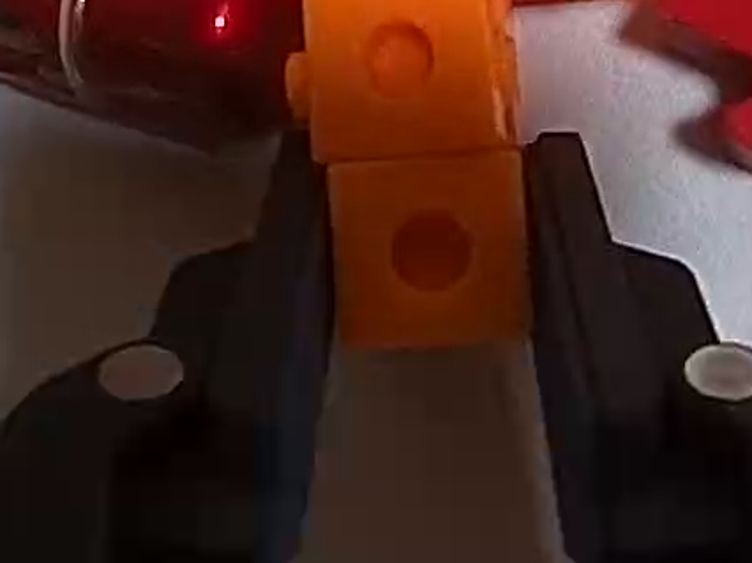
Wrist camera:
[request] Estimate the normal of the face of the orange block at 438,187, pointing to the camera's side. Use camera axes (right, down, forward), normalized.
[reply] (-0.03, 0.19, -0.98)
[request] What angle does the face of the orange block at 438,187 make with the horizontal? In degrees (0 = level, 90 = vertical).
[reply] 20 deg.
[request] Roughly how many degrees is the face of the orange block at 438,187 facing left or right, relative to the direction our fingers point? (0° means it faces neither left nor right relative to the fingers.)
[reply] Right by 1 deg.
